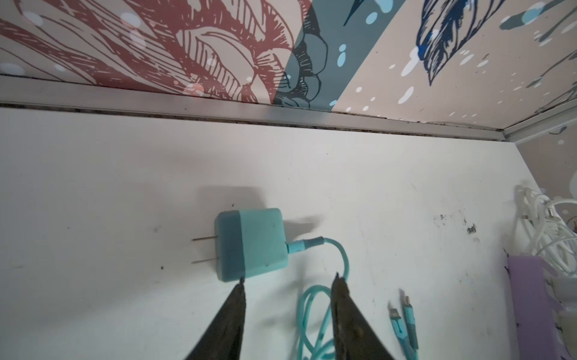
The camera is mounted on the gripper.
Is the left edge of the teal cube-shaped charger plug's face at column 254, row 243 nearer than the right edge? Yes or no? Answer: yes
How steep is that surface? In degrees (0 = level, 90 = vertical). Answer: 3°
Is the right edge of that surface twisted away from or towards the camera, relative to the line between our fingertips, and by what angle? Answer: 26° away
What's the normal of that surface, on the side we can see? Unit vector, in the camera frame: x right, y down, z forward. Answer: [0.45, -0.33, -0.83]
